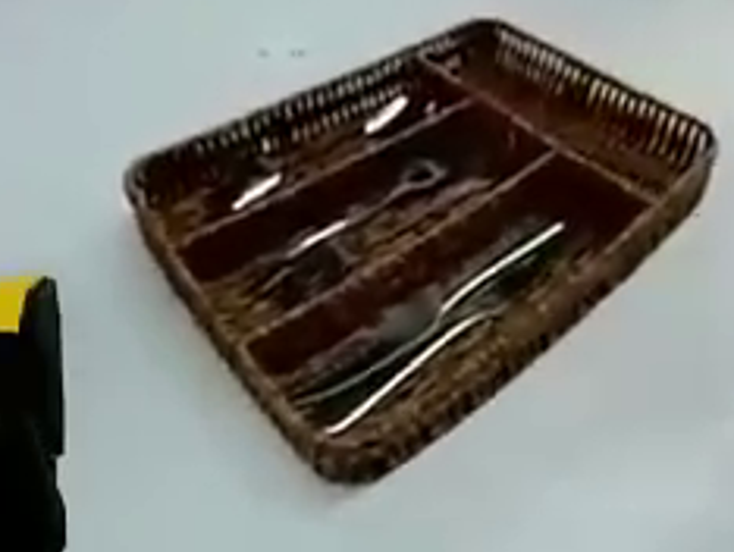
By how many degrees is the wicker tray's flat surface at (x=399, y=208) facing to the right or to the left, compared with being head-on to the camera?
0 degrees
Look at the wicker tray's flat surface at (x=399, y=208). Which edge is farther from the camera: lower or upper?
upper
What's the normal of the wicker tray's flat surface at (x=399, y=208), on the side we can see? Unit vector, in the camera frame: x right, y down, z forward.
[-0.04, -0.61, -0.79]
